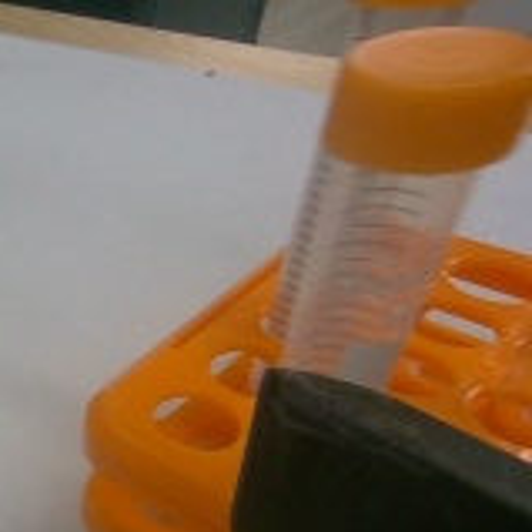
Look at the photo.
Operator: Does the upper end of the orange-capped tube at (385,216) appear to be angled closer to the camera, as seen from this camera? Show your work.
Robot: Ends: upper (454,27); lower (329,376)
Axis, lower to upper (right, down, forward): (0.12, -0.78, -0.61)
Result: Yes
